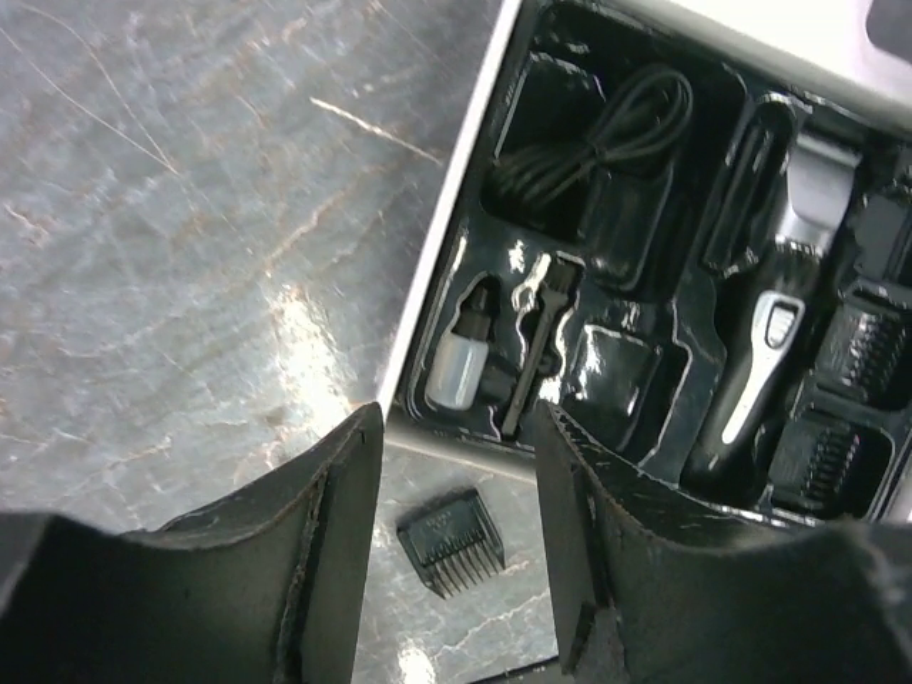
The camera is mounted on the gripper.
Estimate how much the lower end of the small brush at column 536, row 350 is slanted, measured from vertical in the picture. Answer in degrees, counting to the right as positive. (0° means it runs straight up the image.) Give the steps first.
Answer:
Ends: lower column 507, row 437; upper column 565, row 261
Result: -18
